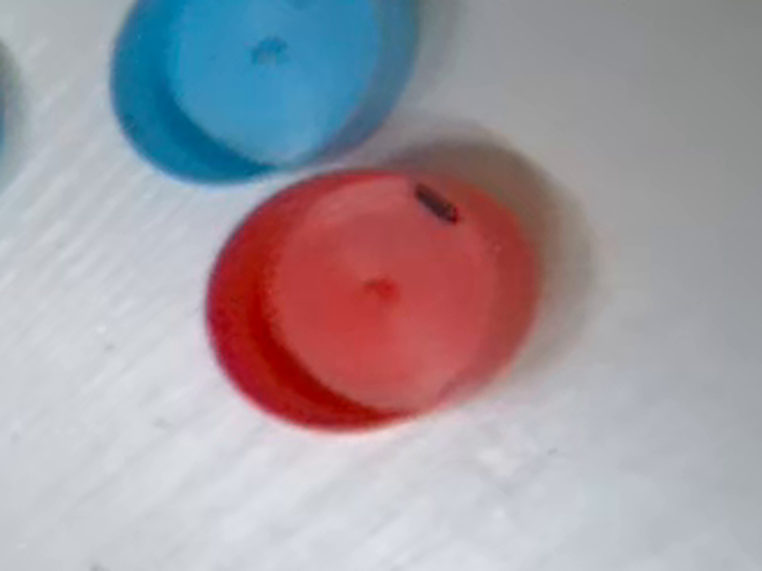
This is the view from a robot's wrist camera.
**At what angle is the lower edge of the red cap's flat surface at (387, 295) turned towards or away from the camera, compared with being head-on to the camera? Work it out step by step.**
Normal (right, down, forward): [-0.41, 0.09, -0.91]
Result: Away by 6°.

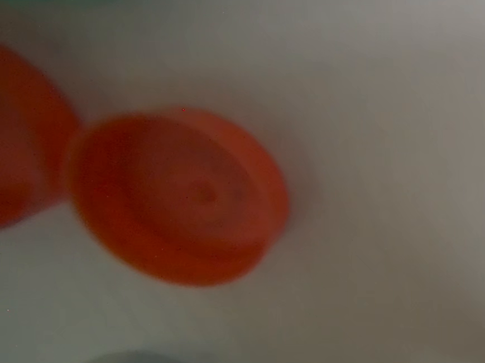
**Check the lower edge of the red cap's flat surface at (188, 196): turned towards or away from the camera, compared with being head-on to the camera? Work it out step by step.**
Normal (right, down, forward): [-0.48, 0.29, -0.83]
Result: Away.

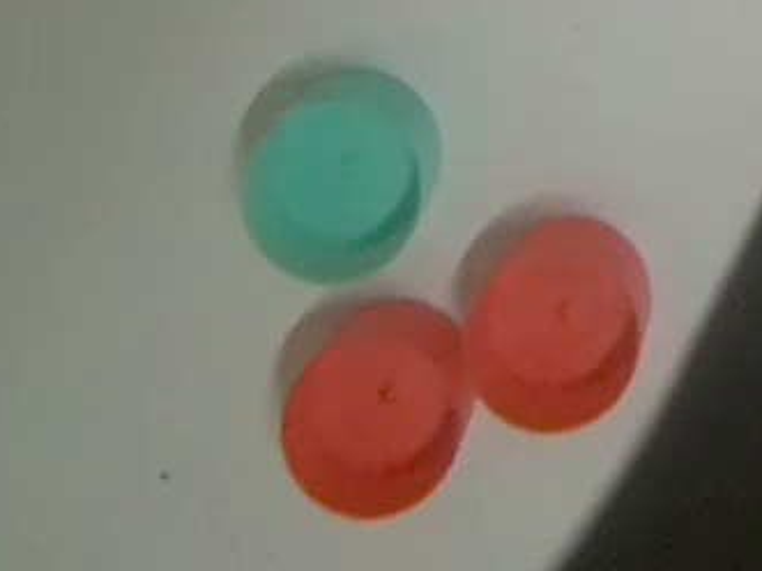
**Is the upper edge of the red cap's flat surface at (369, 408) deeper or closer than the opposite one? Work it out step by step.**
Normal (right, down, forward): [-0.33, 0.51, -0.80]
Result: Closer.

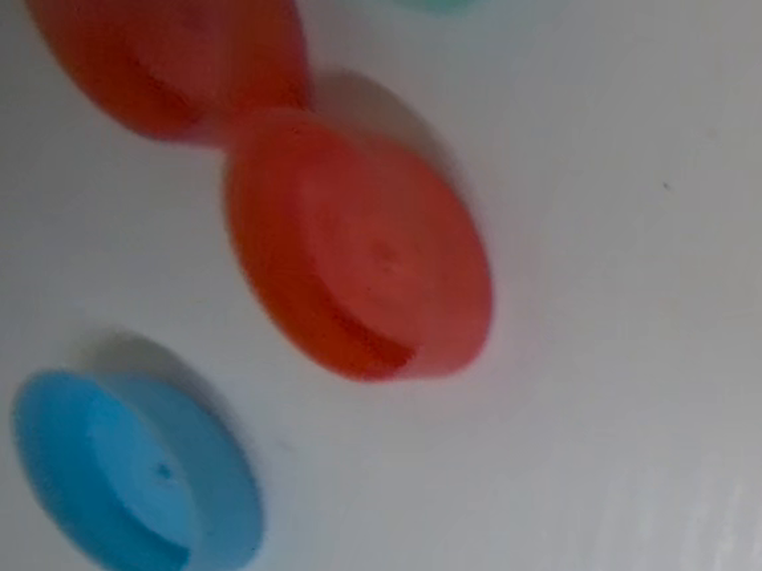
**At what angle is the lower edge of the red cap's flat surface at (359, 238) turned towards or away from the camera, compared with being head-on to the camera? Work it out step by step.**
Normal (right, down, forward): [-0.50, -0.12, -0.86]
Result: Towards by 10°.

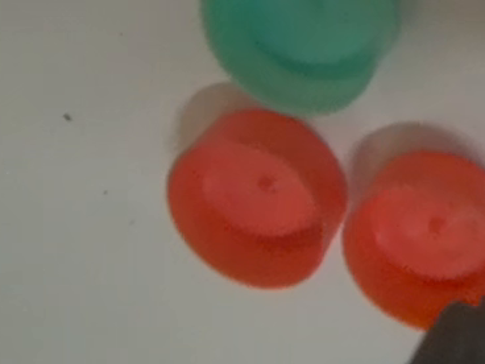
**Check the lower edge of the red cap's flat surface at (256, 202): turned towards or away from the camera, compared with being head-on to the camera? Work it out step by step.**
Normal (right, down, forward): [-0.43, 0.64, -0.63]
Result: Away.

